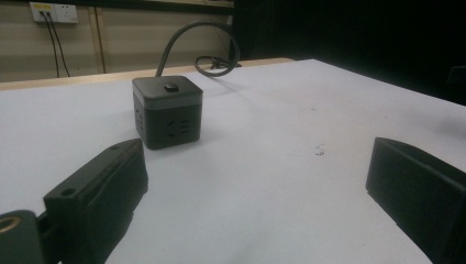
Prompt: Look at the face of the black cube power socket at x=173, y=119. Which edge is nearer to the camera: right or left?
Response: the left edge

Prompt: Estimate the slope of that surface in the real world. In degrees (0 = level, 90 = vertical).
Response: 90°

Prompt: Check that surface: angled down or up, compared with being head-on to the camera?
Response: down

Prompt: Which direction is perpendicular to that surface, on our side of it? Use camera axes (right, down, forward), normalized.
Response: [0.52, 0.49, -0.70]

